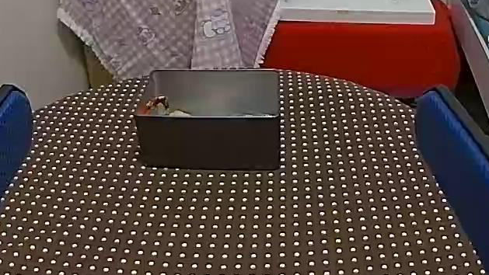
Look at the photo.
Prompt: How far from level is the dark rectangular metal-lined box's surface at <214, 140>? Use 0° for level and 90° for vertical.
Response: 89 deg

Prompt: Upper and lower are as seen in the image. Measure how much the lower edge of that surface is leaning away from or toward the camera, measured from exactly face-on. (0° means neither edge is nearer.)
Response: 39 deg away

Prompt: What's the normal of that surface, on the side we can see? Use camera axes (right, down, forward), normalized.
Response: [-0.04, 0.62, -0.79]

